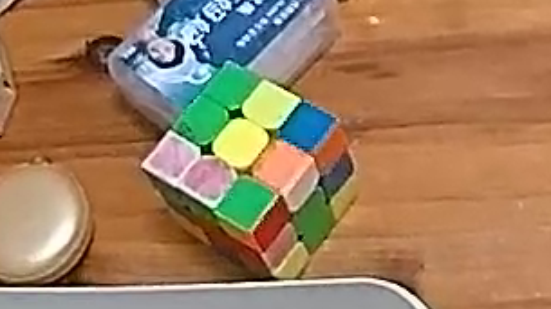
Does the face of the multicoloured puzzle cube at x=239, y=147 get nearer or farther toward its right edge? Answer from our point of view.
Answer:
Nearer.
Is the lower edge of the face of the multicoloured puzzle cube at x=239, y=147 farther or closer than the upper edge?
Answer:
Closer.
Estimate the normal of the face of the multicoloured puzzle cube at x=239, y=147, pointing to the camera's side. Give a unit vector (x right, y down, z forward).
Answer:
[-0.19, -0.48, -0.85]
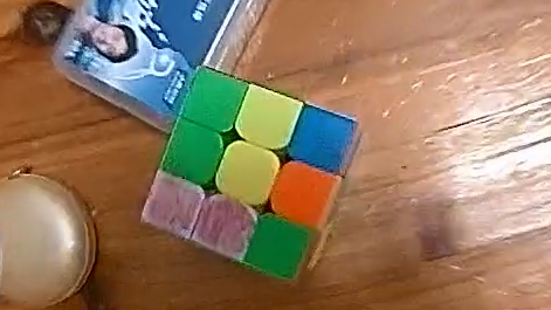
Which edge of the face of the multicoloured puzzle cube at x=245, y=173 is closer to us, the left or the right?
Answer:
Right.
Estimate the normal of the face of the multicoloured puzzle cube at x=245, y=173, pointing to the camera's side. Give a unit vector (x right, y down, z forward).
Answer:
[-0.14, -0.02, -0.99]
